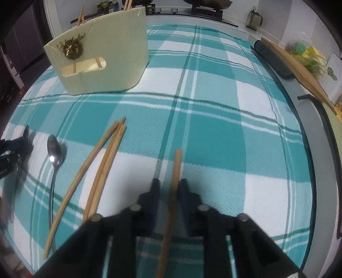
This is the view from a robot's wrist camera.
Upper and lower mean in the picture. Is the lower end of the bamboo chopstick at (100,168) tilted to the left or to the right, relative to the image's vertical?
to the left
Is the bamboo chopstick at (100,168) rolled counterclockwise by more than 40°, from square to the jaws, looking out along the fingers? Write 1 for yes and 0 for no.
0
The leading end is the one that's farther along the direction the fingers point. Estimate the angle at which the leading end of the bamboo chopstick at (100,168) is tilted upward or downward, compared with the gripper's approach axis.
50° upward
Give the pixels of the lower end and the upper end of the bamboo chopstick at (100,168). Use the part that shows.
(84,222) and (124,116)
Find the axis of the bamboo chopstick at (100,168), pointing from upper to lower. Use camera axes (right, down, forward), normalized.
[-0.24, 0.85, -0.47]
